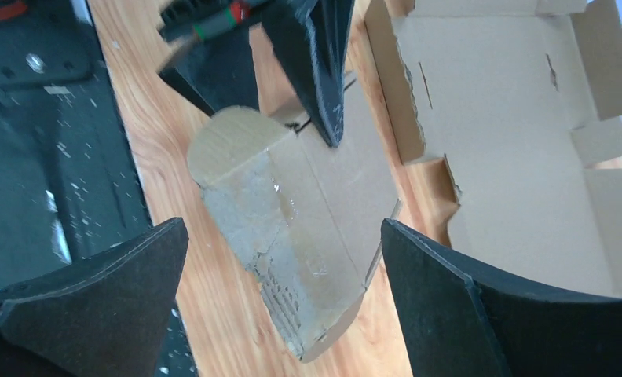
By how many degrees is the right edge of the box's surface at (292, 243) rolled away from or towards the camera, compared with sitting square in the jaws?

away by 31 deg

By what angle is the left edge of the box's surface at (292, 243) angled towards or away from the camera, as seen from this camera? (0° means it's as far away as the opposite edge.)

towards by 32 deg

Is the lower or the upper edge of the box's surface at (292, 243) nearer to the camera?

upper

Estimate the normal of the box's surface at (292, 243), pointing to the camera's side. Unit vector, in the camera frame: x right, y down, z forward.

[0.57, 0.07, -0.82]

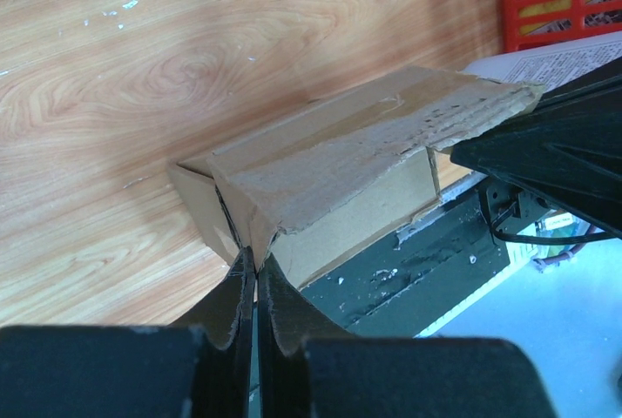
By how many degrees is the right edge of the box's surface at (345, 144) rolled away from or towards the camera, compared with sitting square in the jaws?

towards by 16 deg

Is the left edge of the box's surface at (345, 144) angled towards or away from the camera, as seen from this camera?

away

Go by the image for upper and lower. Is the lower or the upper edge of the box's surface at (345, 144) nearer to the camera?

lower

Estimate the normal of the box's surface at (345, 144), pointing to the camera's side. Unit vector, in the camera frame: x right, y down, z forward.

[-0.18, -0.79, -0.59]

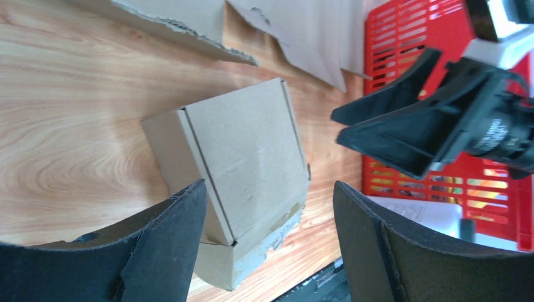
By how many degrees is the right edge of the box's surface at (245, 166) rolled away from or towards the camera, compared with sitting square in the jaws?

away by 47 deg

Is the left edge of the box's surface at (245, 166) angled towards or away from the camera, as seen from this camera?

towards

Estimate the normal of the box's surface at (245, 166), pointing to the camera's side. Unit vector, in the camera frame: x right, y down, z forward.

[0.72, -0.04, -0.69]

